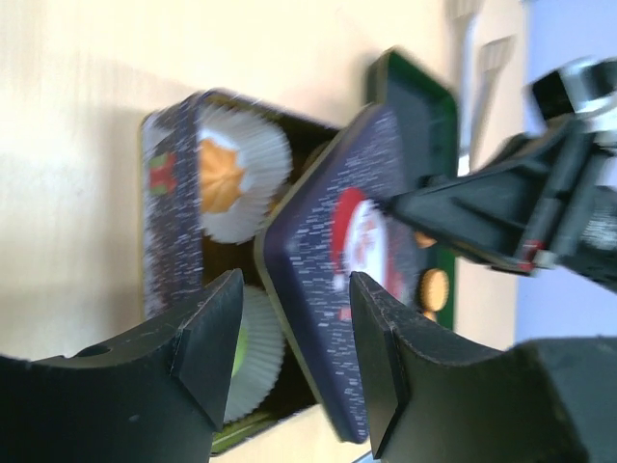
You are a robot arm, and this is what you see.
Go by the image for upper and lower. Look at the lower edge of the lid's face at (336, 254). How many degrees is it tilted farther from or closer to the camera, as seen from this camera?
0 degrees
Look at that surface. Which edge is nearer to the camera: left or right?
left
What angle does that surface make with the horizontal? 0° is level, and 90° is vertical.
7 degrees
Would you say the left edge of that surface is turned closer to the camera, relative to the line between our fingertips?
yes
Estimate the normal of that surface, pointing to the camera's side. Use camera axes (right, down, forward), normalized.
[0.81, -0.04, -0.59]
